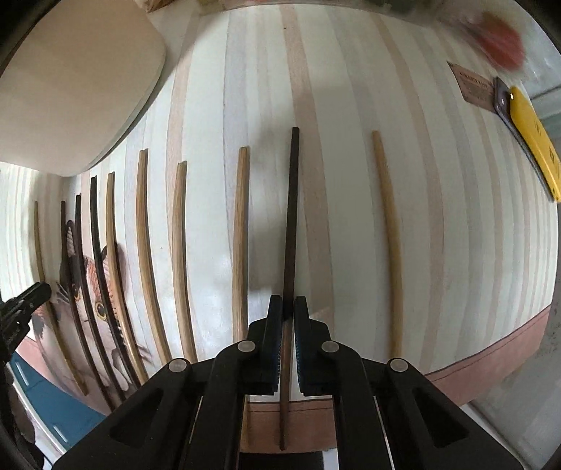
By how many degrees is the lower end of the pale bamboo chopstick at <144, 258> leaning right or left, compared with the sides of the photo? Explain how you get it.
Ends: lower <167, 364>; upper <144, 149>
Result: 6° right
